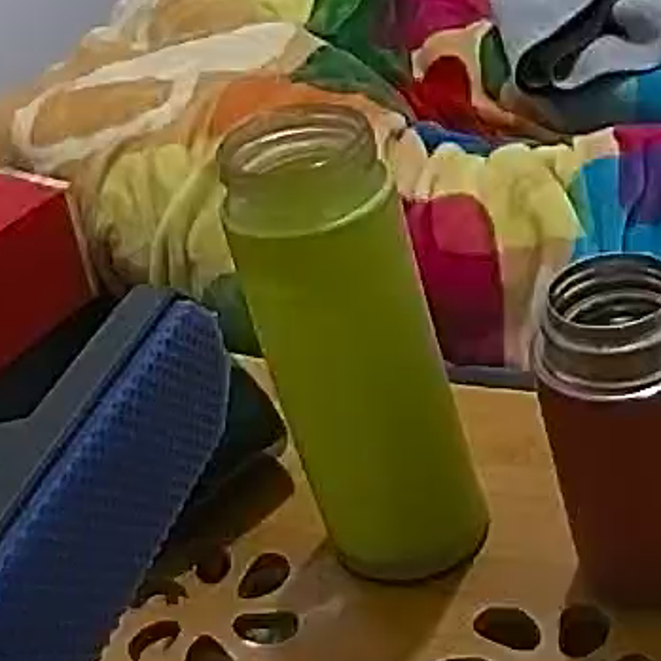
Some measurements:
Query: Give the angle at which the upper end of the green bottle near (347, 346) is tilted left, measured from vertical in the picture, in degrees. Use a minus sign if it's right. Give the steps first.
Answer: Ends: upper (290, 108); lower (416, 580)
Result: 15
